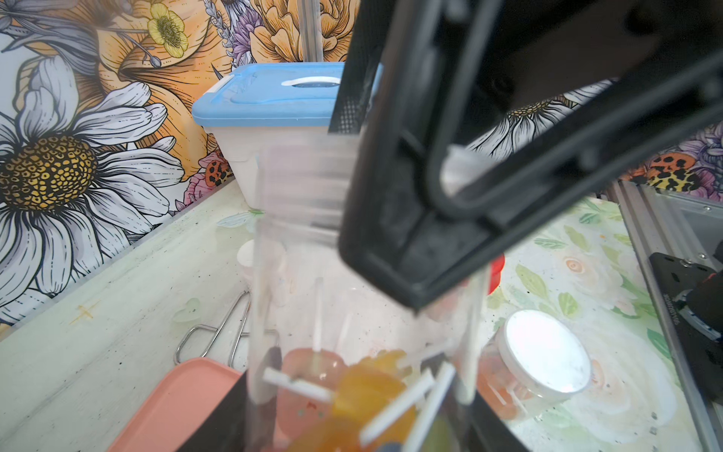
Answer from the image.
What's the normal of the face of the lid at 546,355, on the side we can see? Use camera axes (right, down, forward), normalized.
(-0.02, -0.70, -0.72)
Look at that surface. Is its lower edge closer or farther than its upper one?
closer
